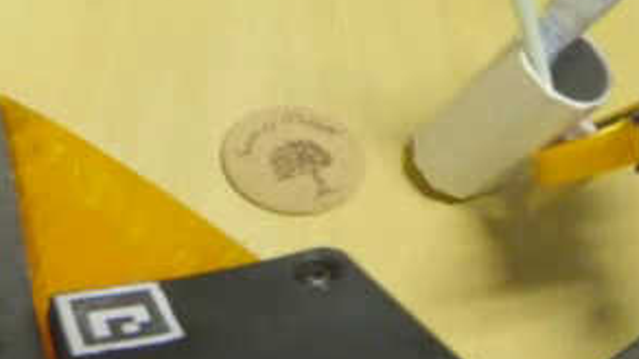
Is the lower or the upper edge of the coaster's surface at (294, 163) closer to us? the lower edge
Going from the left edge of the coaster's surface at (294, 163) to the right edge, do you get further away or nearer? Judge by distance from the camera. further away
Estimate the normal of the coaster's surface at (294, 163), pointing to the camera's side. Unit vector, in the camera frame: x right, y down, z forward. x=0.39, y=-0.54, z=-0.75
